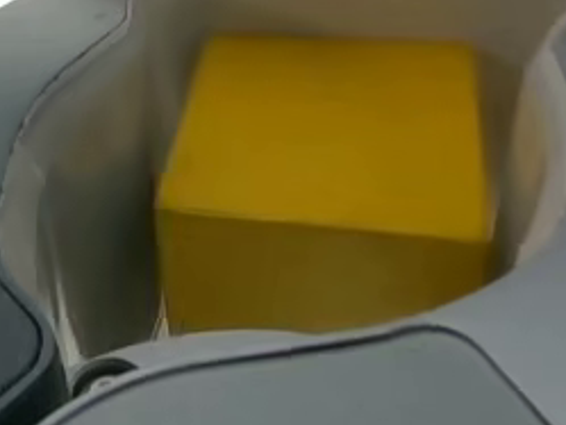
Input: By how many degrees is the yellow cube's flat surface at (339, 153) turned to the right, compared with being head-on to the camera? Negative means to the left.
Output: 3
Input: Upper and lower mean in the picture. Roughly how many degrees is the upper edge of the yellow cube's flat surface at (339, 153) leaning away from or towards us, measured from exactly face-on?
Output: Away from us by 48 degrees.
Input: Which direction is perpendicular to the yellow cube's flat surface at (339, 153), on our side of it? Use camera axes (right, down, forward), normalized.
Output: (0.00, -0.70, -0.72)
